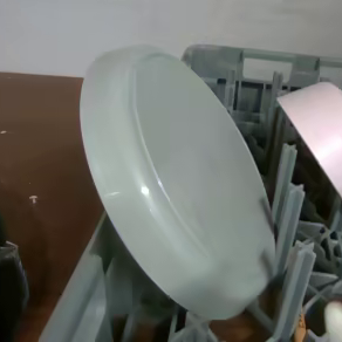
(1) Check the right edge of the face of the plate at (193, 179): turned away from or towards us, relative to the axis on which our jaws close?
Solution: Away.
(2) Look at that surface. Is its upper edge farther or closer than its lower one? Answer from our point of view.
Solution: Farther.
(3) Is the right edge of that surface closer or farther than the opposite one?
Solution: Farther.
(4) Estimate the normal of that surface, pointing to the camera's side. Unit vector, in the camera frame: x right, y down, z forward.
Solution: x=0.79, y=-0.38, z=-0.48
